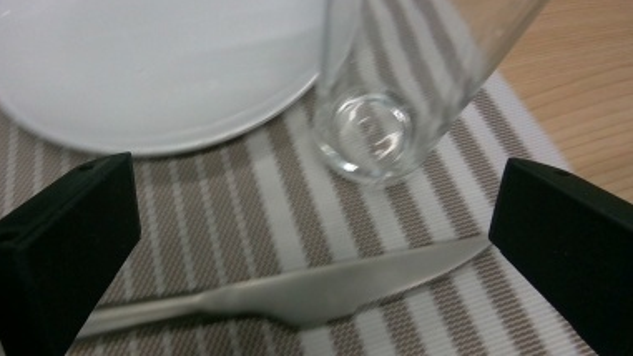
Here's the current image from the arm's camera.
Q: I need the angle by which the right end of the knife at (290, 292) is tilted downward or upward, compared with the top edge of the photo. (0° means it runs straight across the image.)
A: up by 9 degrees
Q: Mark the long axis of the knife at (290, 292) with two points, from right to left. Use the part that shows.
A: (495, 258) and (79, 325)
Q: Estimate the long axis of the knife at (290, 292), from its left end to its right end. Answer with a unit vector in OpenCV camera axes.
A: [0.97, -0.13, 0.18]
